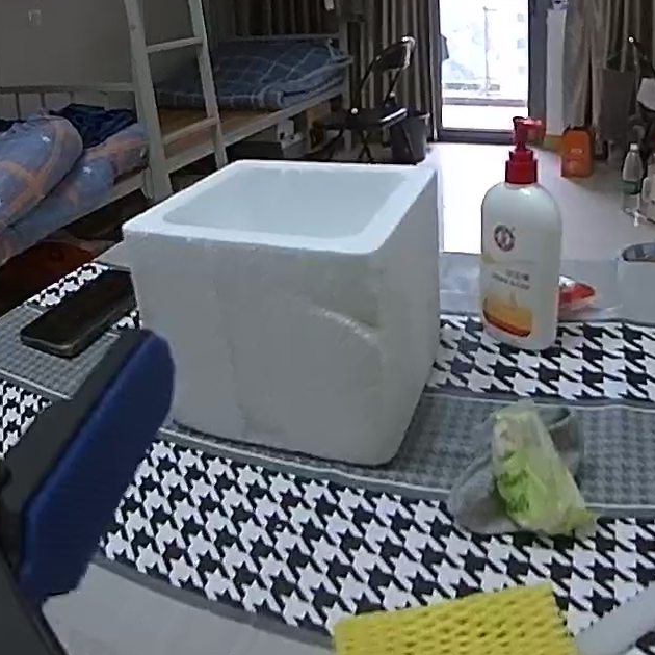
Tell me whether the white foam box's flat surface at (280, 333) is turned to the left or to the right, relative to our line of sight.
left
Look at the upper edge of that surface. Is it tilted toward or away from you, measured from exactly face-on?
toward
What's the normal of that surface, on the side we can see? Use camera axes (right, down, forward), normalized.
[-0.33, 0.49, -0.81]
